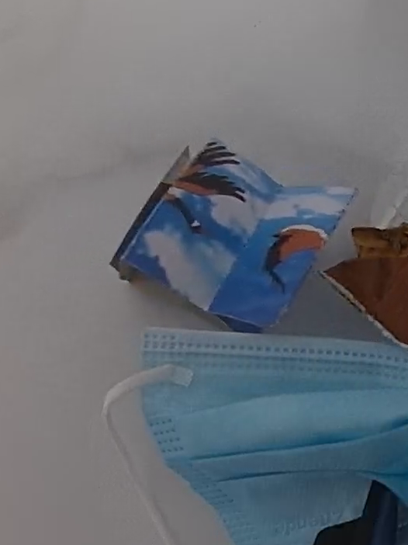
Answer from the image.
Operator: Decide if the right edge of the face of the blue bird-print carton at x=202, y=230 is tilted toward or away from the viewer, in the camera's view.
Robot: away
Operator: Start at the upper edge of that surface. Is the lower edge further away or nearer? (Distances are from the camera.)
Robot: nearer
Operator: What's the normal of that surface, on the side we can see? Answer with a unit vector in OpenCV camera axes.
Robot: [0.18, -0.18, -0.97]
